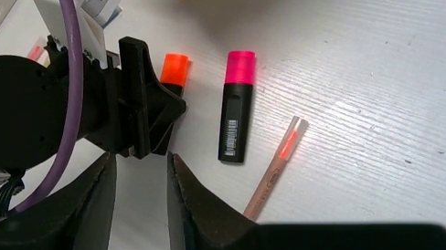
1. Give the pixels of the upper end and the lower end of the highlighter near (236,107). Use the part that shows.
(241,50) and (231,162)
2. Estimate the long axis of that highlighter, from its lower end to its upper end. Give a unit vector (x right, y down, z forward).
x=0.09, y=-0.99, z=0.12
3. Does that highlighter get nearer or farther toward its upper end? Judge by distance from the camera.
Farther.
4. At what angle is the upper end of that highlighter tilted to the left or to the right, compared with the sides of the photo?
Right by 5 degrees.
